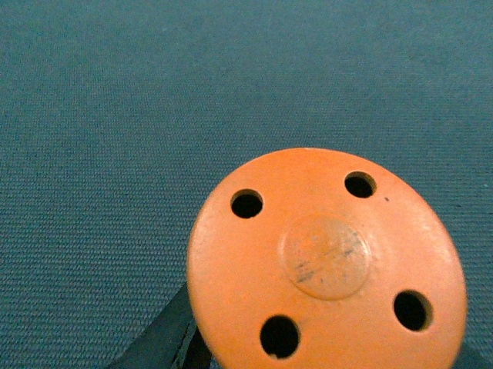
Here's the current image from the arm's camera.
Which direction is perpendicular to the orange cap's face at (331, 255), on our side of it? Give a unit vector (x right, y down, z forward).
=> [-0.01, -0.30, -0.95]
